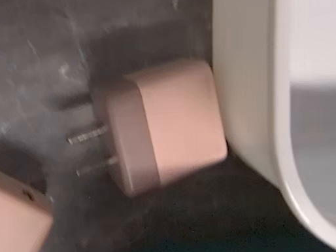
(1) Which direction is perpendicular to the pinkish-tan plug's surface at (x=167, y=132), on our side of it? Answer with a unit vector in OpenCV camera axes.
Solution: (0.36, 0.16, -0.92)
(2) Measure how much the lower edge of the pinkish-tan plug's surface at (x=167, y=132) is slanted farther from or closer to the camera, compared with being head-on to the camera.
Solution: 11° farther.
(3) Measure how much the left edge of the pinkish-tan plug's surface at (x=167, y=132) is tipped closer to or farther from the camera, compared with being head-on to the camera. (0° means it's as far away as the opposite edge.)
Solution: 21° closer.
